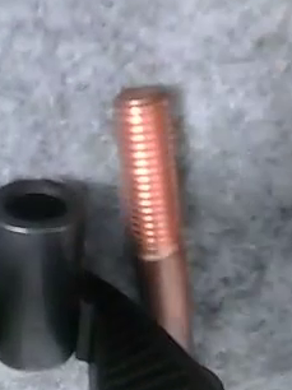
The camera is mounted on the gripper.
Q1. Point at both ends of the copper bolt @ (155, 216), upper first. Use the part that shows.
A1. (137, 86) and (174, 351)

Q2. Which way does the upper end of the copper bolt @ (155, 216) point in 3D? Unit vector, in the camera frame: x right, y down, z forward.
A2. (-0.12, -0.89, -0.44)

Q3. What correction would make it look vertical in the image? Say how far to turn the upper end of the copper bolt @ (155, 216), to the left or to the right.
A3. Turn it right by 8 deg

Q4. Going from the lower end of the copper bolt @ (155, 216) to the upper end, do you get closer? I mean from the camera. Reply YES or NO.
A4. YES

